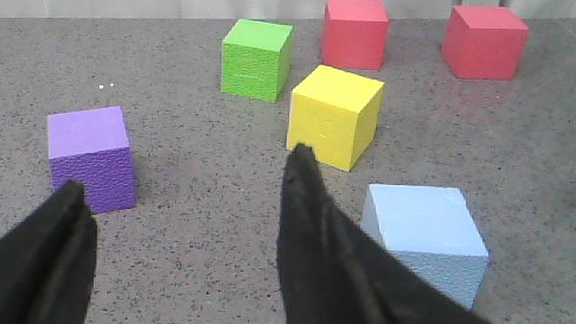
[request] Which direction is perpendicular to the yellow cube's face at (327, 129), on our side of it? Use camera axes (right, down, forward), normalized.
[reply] [-0.45, 0.53, -0.72]
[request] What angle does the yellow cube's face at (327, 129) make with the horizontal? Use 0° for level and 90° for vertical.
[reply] 89 degrees
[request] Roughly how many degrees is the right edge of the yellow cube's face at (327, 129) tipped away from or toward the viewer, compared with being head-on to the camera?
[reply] toward by 27 degrees
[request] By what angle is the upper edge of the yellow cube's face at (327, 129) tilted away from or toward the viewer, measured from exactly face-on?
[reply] toward by 32 degrees
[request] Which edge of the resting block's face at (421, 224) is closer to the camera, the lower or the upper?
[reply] lower
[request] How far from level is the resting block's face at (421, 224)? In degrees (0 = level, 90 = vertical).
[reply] 1 degree
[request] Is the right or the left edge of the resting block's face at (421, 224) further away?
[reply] right
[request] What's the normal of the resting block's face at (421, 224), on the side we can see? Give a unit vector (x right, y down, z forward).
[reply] [0.08, -0.78, -0.62]
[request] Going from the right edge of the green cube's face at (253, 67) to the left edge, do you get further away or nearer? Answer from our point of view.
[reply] further away
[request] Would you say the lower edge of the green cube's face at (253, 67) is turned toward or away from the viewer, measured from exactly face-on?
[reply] away
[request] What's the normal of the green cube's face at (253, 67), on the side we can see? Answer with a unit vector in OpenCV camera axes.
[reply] [-0.23, 0.60, -0.76]
